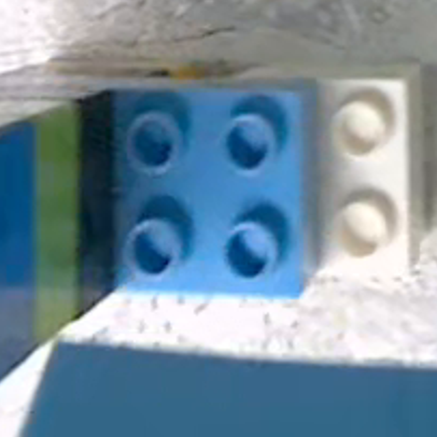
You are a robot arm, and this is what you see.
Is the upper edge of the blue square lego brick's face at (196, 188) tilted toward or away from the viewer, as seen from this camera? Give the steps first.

Normal (right, down, forward): [-0.15, 0.23, -0.96]
Result: toward

